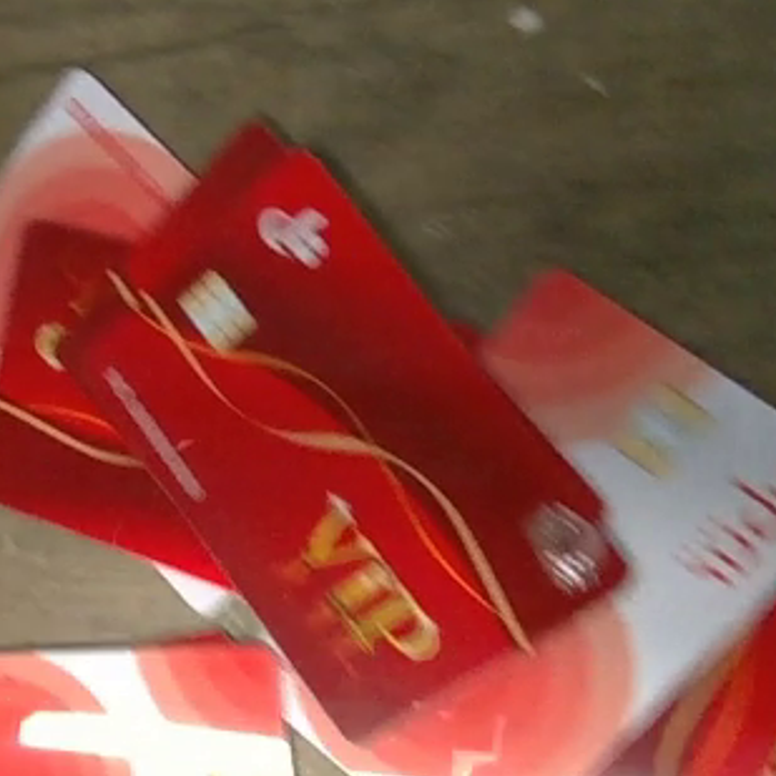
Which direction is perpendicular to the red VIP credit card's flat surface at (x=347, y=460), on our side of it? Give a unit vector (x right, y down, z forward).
(-0.18, -0.01, -0.98)
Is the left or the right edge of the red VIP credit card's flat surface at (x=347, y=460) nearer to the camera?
the right edge
